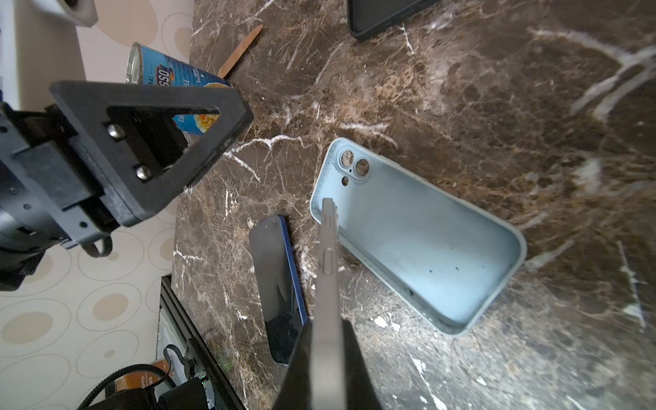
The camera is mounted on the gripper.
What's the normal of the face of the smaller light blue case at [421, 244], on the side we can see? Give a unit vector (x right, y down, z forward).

[-0.65, -0.03, -0.76]

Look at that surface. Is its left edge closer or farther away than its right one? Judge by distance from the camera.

Farther away.

